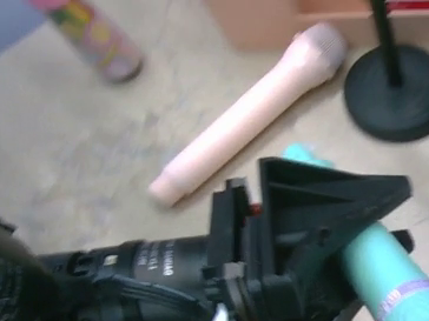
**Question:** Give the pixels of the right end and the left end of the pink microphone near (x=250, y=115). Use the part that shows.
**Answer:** (x=340, y=34) and (x=158, y=200)

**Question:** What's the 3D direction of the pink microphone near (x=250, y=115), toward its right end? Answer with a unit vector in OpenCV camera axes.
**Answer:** (0.70, -0.71, -0.04)

